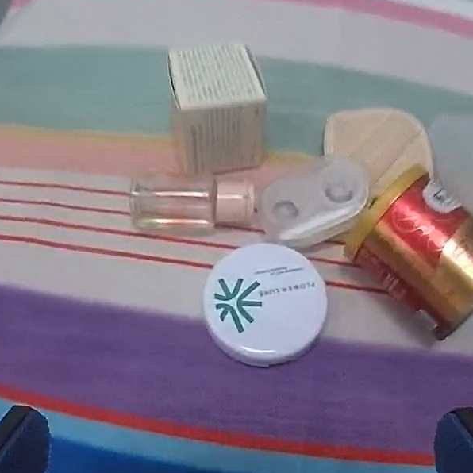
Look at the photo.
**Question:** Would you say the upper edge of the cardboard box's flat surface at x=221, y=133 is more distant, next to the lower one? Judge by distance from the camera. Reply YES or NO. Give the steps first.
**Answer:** Normal (right, down, forward): (0.22, 0.80, -0.56)
Result: NO

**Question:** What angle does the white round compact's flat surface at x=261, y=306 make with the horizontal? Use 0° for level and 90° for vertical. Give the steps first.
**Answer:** Normal (right, down, forward): (0.04, -0.48, -0.88)
Up: (0.02, -0.51, -0.86)
Result: 2 deg

